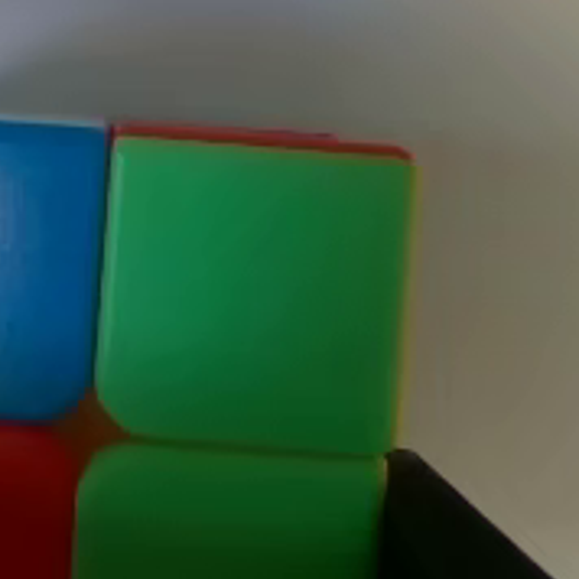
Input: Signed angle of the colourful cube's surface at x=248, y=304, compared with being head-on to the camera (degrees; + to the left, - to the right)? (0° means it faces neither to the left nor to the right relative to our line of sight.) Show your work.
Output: Normal (right, down, forward): [0.19, 0.12, -0.97]
Result: -9
